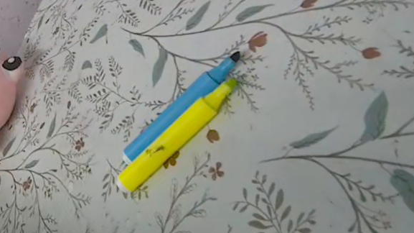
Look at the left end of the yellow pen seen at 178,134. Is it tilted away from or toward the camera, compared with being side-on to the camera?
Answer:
away
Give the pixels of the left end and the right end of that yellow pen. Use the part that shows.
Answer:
122,187 and 236,80
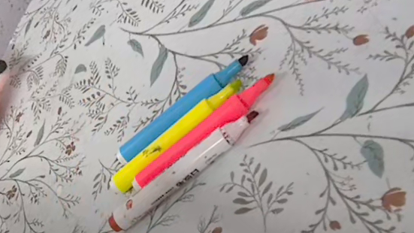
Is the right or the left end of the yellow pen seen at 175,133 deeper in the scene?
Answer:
left
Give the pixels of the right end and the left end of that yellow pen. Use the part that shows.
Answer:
240,80 and 112,184
